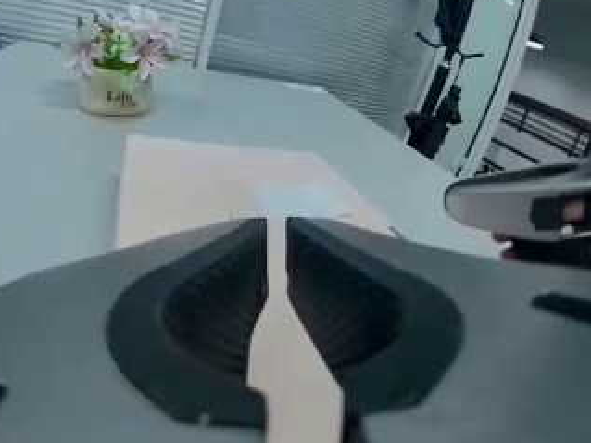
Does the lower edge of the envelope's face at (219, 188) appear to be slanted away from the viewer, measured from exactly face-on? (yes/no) no
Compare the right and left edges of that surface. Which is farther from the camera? the right edge
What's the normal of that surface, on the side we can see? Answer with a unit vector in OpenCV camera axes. x=0.33, y=-0.69, z=-0.64
